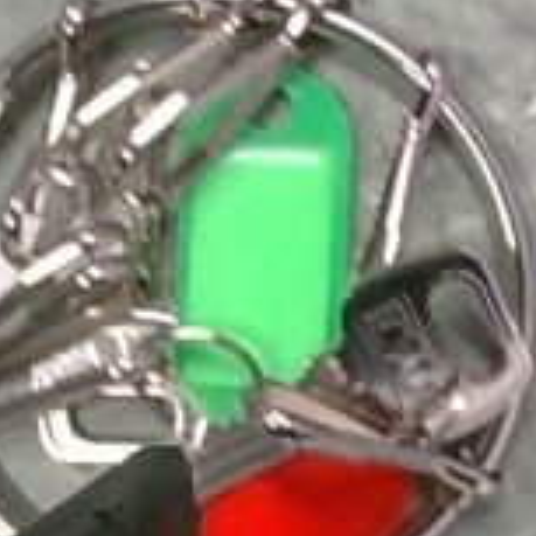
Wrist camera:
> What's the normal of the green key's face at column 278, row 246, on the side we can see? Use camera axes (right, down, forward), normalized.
x=-0.11, y=-0.06, z=-0.99
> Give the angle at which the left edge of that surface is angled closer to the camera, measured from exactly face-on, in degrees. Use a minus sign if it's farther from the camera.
-6
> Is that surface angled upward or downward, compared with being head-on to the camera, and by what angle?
up by 5°
